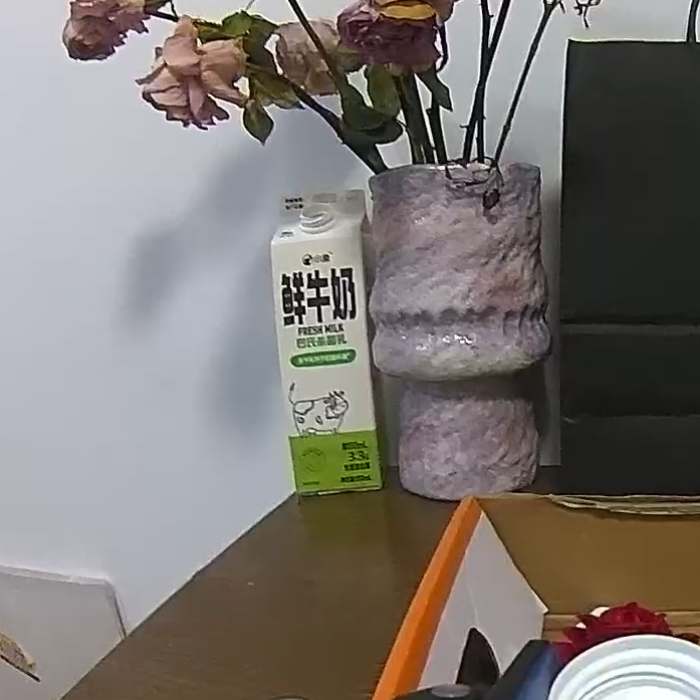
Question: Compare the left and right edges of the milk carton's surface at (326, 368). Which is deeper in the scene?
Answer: Left

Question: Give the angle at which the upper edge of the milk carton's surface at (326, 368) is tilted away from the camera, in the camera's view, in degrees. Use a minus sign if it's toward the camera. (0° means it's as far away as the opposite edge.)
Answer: -9

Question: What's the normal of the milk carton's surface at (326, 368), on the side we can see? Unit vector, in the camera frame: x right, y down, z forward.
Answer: [-0.18, 0.13, -0.98]

